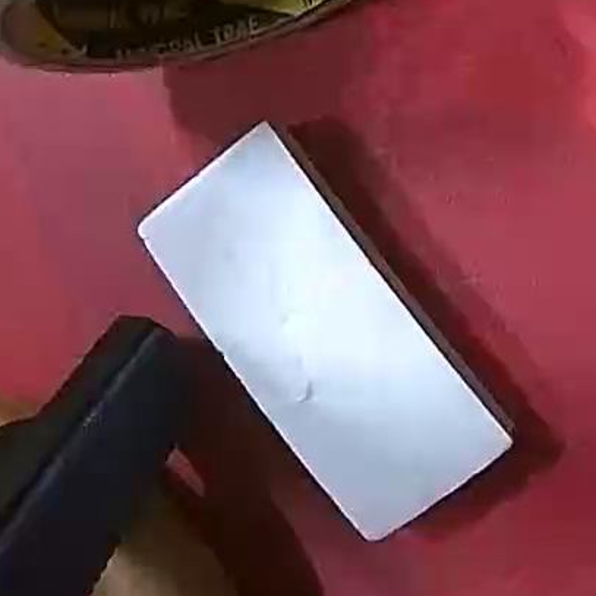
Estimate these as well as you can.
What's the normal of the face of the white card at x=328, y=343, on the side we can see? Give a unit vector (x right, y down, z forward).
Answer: (-0.33, 0.11, -0.94)
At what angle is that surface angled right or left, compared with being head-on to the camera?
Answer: left by 17°
